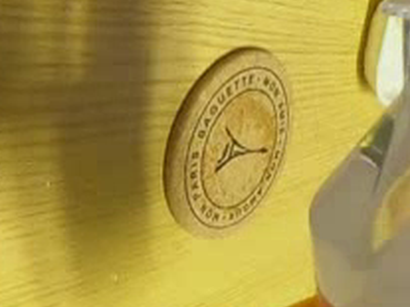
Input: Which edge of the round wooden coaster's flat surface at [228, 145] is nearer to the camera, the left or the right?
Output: The left edge
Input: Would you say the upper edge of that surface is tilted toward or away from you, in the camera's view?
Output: Toward me
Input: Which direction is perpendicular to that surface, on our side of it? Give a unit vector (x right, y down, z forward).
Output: x=0.75, y=0.21, z=-0.62
